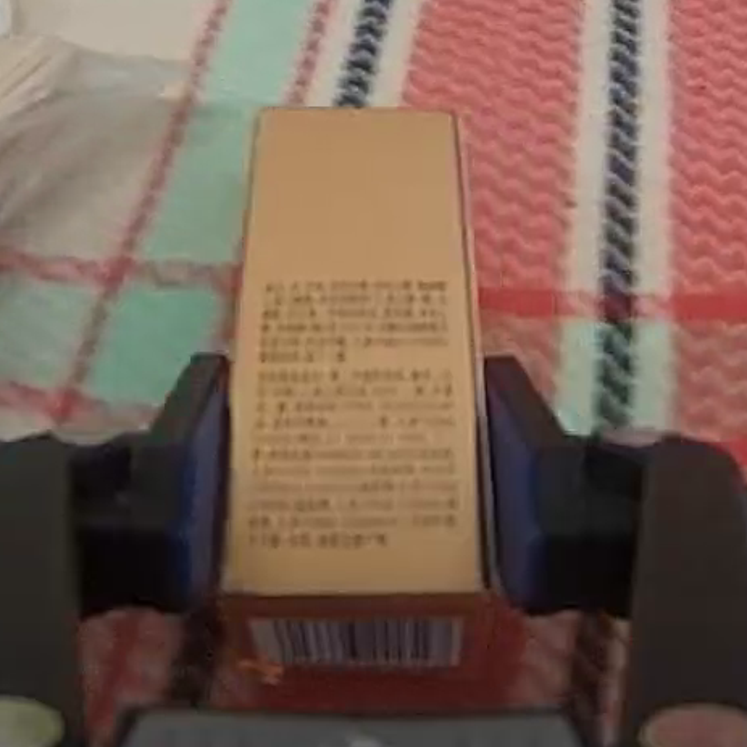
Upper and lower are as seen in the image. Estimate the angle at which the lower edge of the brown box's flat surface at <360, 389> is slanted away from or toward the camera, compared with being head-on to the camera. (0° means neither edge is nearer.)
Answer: 33° toward the camera
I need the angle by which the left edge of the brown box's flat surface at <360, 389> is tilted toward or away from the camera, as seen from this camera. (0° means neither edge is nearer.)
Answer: 2° away from the camera
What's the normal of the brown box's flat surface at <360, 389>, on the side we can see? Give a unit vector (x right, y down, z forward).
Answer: (-0.02, -0.55, -0.83)
